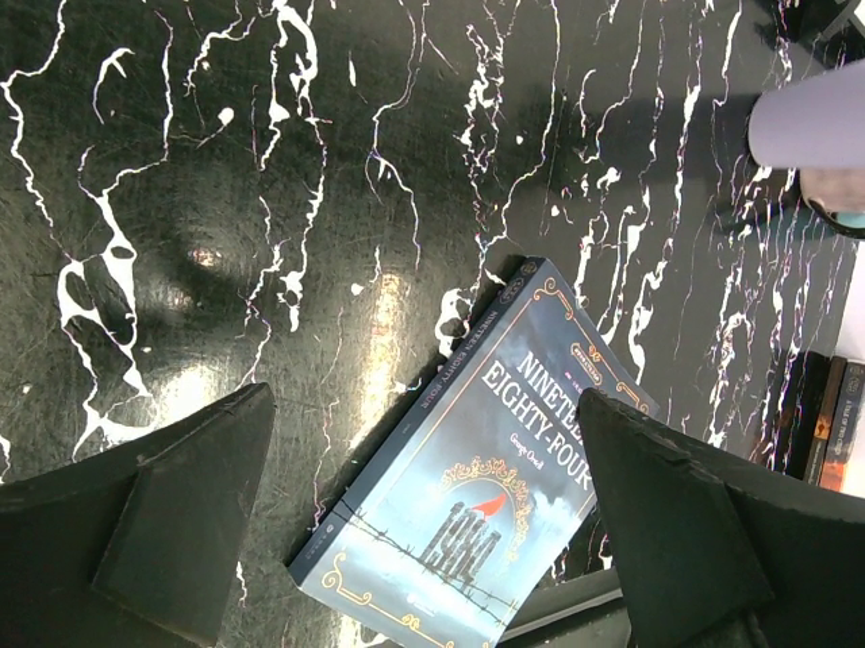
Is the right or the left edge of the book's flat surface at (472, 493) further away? The right edge.
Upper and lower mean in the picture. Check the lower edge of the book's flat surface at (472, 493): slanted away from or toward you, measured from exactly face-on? Away from me.
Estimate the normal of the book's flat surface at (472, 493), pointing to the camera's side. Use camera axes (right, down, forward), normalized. x=0.54, y=0.13, z=-0.83
